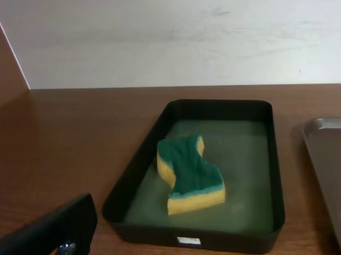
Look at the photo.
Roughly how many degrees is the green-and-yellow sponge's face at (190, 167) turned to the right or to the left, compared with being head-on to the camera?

9° left.

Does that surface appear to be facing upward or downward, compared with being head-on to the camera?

Up.

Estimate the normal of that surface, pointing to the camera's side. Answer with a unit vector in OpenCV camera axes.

[-0.14, -0.82, -0.56]

